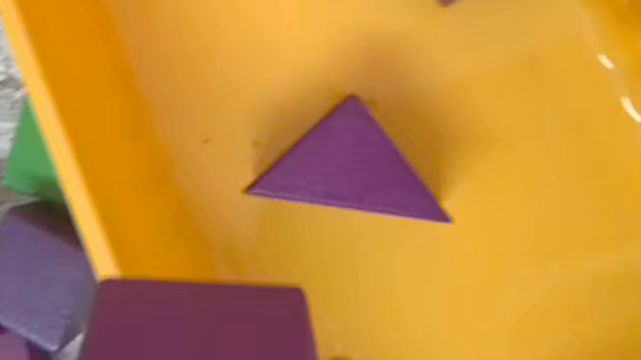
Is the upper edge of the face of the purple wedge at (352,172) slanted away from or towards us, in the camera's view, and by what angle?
5° towards
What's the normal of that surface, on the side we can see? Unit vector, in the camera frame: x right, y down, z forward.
x=-0.01, y=0.10, z=-0.99
